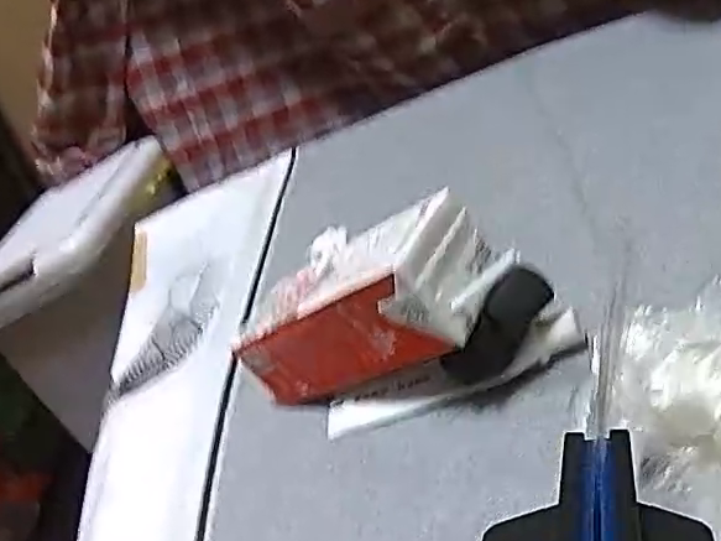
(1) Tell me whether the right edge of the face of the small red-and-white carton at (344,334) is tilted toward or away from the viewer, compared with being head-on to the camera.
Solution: Toward the viewer
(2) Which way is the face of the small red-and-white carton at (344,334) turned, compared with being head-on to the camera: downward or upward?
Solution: Downward
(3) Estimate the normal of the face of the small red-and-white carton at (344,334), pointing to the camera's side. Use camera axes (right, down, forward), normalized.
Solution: [-0.48, 0.58, -0.67]
